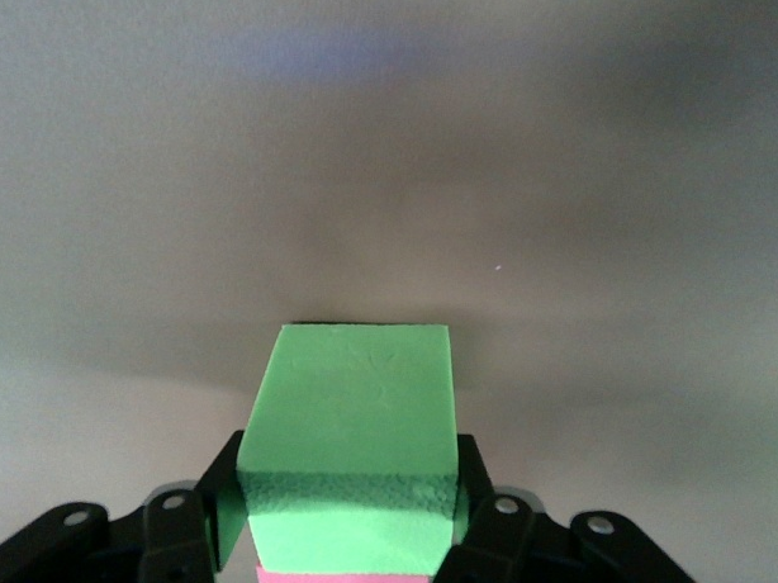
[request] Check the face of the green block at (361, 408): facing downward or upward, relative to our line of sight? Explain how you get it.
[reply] Normal (right, down, forward): x=-0.01, y=-0.77, z=-0.64
Result: Up
